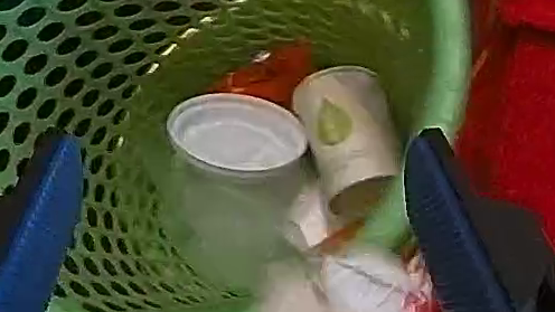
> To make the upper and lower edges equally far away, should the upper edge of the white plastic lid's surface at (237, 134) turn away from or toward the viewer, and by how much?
turn it 38° toward the viewer
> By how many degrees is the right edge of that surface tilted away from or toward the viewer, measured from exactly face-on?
1° away
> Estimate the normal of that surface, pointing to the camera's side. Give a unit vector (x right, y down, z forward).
x=0.06, y=-0.59, z=-0.80
